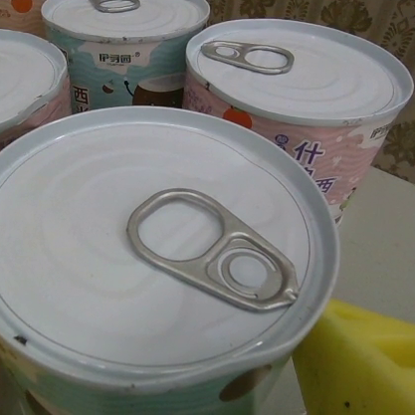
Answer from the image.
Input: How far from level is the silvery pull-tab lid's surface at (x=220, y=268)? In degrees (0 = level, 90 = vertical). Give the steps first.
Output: Normal (right, down, forward): [0.17, -0.74, -0.65]
Up: [0.15, -0.70, -0.70]
Result: 4°
